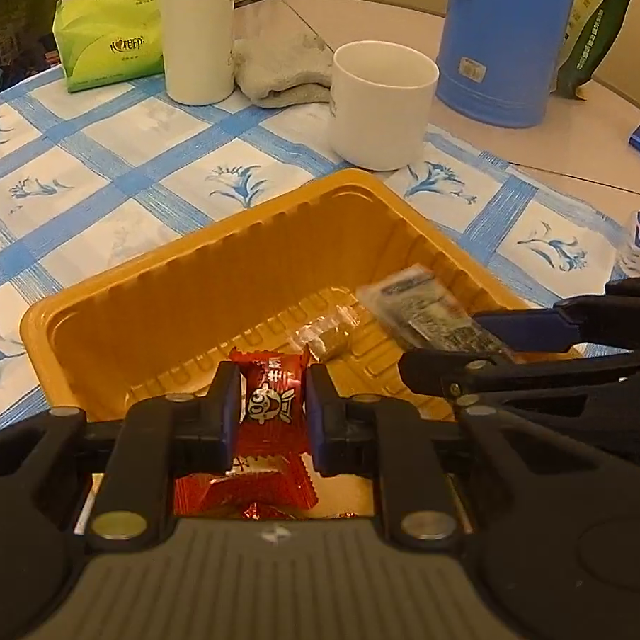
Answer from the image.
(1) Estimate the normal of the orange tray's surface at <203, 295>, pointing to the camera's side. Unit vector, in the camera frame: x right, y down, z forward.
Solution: x=0.61, y=0.47, z=-0.63
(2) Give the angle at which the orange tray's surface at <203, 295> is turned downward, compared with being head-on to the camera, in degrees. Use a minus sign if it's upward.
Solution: 30
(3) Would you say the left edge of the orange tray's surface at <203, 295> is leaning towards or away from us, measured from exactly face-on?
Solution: towards us
